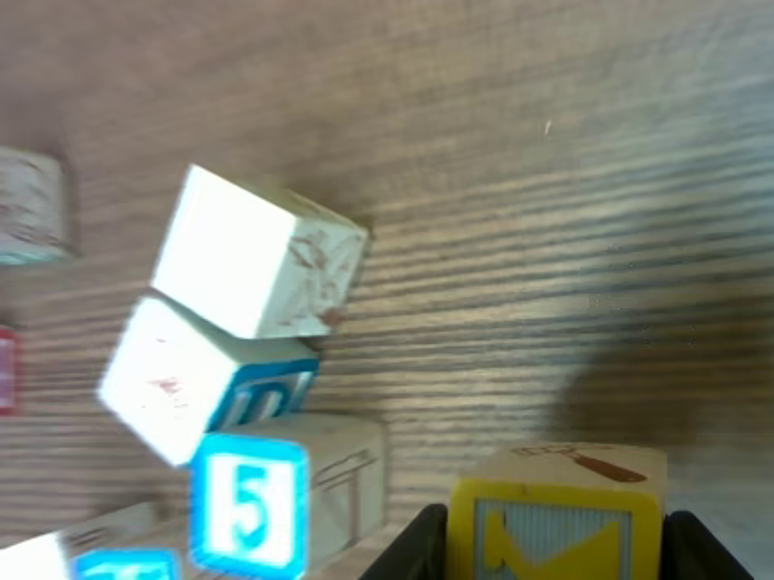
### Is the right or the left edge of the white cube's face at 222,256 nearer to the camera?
right

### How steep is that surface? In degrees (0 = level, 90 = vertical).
1 degree

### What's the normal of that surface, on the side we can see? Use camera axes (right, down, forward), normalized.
(-0.54, -0.03, -0.84)

